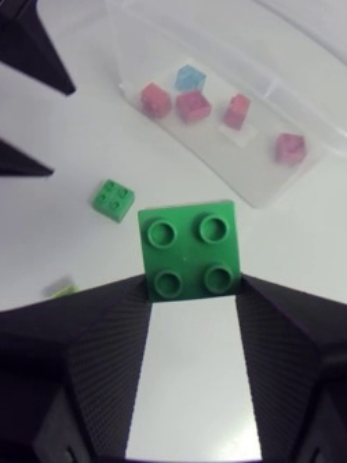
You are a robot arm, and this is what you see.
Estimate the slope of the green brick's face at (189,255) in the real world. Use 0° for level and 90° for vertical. 21°.
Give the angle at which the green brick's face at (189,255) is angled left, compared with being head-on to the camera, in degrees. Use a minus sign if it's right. 1
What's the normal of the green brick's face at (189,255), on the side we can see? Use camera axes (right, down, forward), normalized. x=-0.06, y=0.00, z=-1.00
